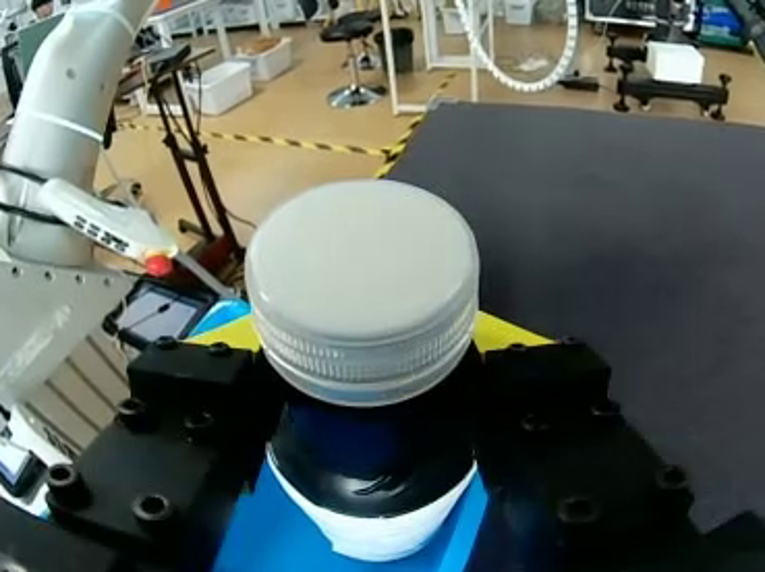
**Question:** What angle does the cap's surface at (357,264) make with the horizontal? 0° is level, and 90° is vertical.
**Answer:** 12 degrees

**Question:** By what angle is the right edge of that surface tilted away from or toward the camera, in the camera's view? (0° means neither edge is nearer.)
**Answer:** Toward by 4 degrees

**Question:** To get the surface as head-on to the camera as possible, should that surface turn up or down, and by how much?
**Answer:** Turn it down by 36 degrees

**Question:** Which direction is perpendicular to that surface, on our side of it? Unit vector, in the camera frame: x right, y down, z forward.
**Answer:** [-0.02, -0.55, -0.84]

